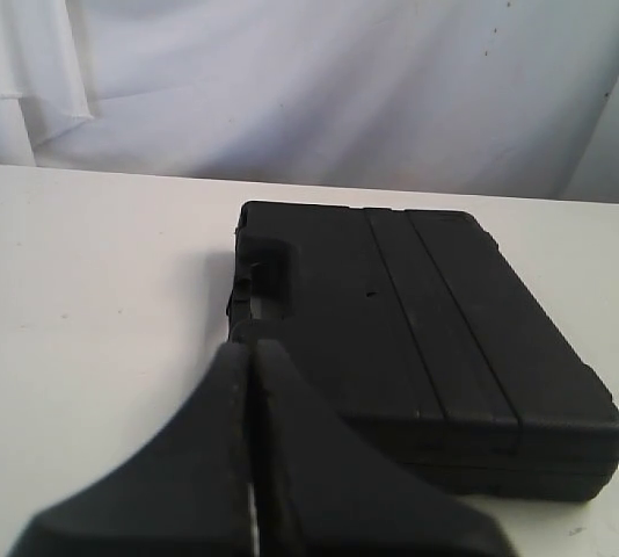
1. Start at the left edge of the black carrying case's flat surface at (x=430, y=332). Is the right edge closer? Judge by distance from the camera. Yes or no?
No.
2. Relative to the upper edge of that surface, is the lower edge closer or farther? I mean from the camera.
Closer.
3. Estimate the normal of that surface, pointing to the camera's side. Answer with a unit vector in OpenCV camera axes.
(0.11, -0.84, -0.53)
